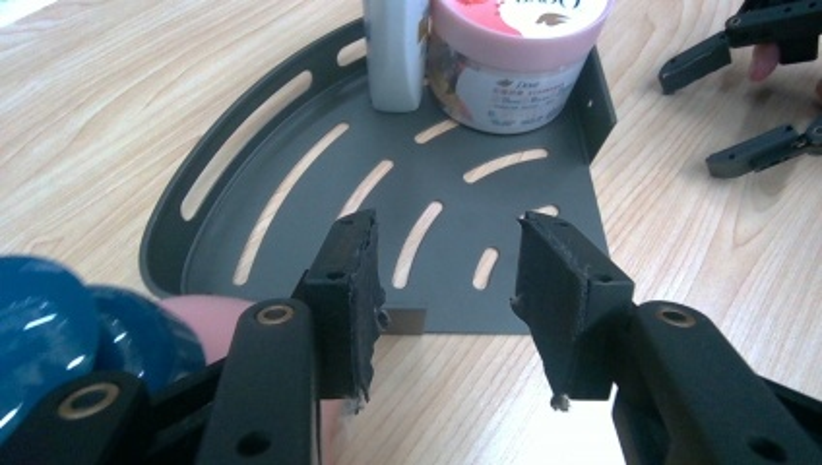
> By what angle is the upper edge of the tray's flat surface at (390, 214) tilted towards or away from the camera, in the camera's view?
Away by 30 deg.
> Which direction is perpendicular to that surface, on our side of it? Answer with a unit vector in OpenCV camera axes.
(0.02, -0.46, -0.89)
